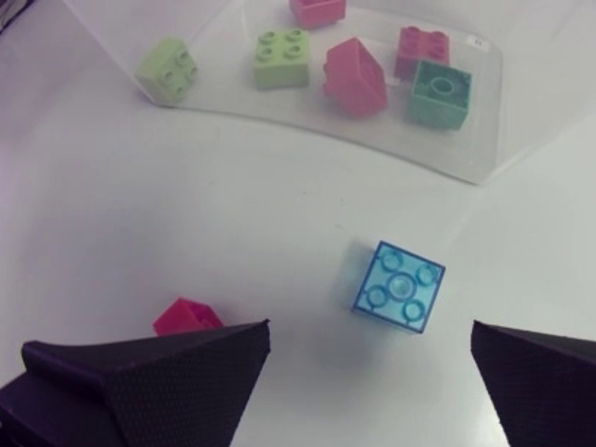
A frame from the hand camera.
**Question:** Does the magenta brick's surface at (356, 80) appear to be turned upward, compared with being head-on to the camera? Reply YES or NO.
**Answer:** NO

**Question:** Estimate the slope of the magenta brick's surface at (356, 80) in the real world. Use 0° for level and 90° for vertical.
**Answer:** 84°

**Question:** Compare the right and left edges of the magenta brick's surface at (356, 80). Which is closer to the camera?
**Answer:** the right edge

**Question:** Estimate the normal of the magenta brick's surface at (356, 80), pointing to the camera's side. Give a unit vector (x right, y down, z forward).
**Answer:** [-0.32, 0.93, -0.17]

